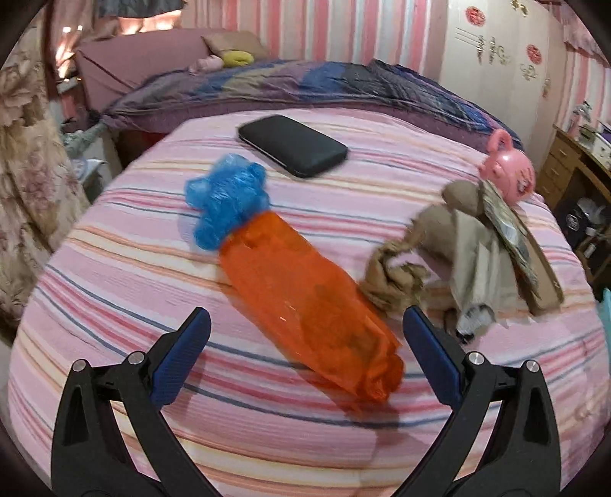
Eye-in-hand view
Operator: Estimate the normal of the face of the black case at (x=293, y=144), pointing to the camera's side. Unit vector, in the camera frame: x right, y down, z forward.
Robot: x=0.01, y=-0.56, z=-0.83
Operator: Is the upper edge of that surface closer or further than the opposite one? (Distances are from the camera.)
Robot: Further
